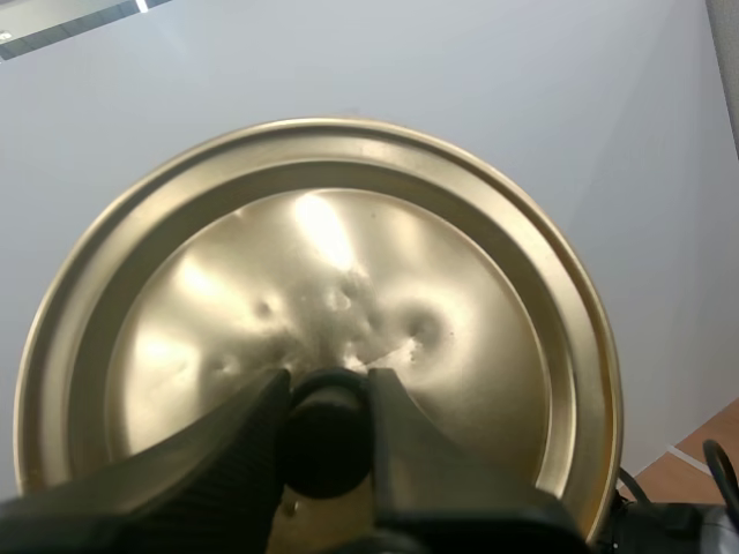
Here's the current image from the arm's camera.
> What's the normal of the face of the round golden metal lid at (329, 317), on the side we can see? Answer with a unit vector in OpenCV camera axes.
[-0.03, -0.06, -1.00]
